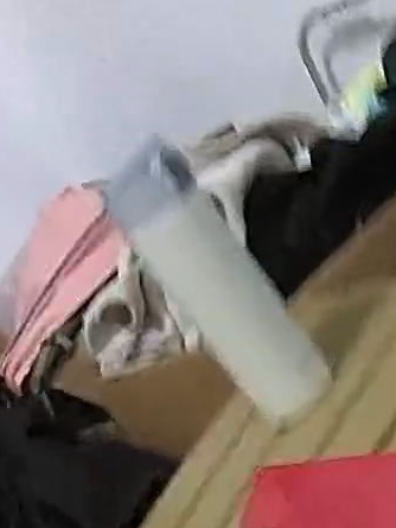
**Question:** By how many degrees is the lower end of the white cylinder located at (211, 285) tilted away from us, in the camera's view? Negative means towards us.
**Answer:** 16

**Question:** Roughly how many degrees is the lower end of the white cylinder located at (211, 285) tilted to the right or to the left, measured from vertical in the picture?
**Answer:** To the right by 37 degrees.

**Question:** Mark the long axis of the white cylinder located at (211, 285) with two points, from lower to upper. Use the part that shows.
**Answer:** (306, 409) and (122, 161)

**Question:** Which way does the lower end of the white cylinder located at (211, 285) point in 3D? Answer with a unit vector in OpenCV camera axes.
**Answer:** (0.59, 0.77, 0.22)

